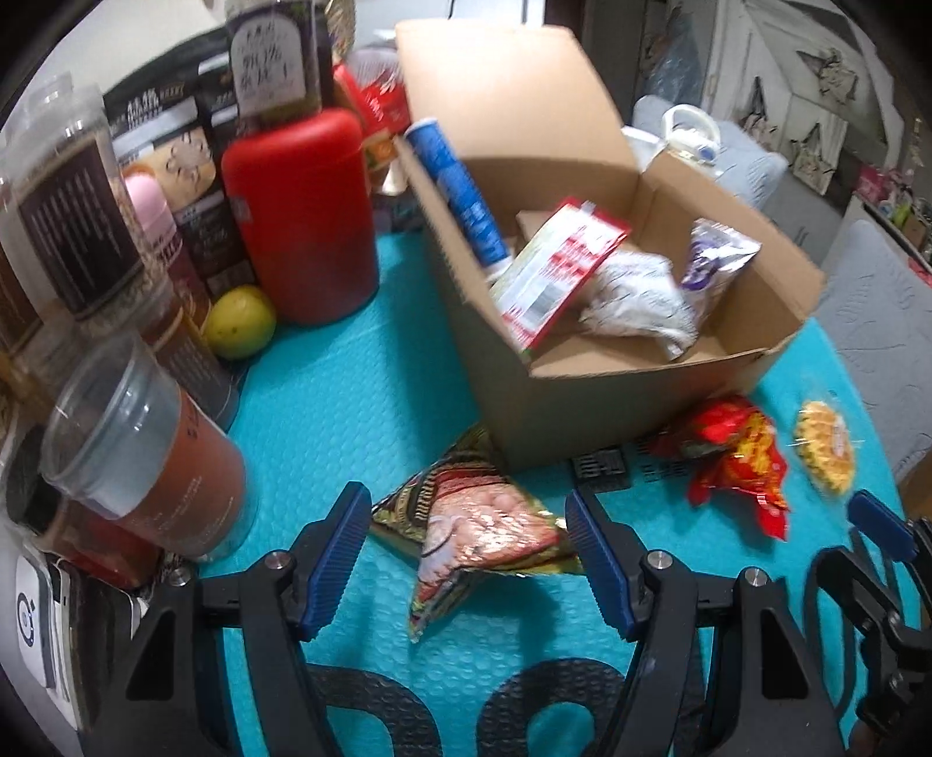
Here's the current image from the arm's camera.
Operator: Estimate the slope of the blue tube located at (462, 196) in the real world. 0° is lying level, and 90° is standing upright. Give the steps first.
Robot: Ends: upper (416, 122); lower (504, 272)
Axis, lower to upper (right, down, forward): [-0.47, -0.83, -0.29]
Up: [0.02, -0.63, -0.78]
Result: 48 degrees
